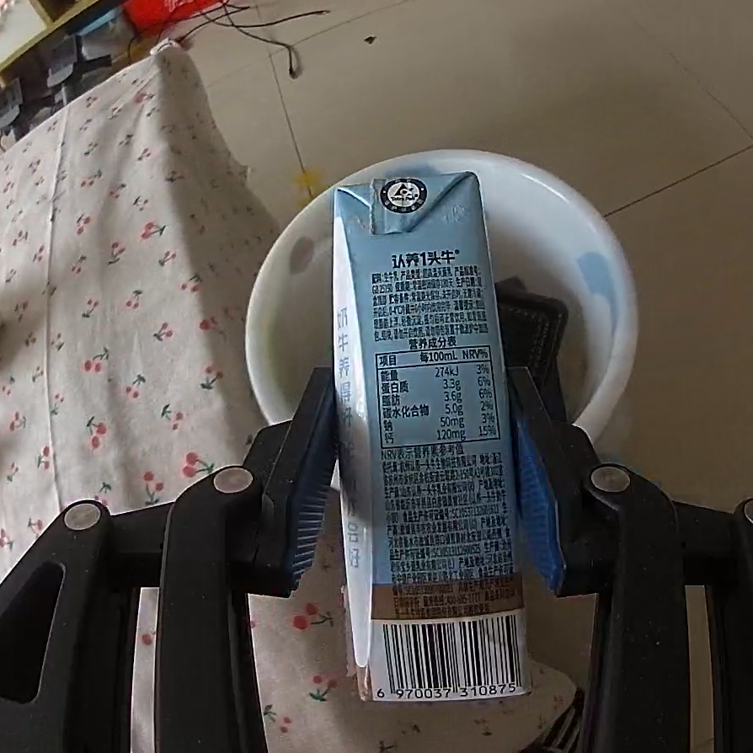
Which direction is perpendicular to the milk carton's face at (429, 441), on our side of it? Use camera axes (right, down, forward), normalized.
[-0.09, -0.23, -0.97]
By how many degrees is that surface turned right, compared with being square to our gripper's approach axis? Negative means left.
-1
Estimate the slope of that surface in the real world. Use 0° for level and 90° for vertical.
10 degrees
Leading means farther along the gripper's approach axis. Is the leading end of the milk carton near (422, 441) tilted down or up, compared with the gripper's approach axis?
Up
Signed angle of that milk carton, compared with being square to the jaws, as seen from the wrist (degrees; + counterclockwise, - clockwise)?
5
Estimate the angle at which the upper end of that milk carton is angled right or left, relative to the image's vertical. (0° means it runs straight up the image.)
4 degrees left
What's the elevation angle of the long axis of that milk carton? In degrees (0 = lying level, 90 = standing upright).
4 degrees
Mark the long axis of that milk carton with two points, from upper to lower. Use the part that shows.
(405, 169) and (440, 706)
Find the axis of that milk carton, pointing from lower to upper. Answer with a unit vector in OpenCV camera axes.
[-0.03, -0.97, 0.23]
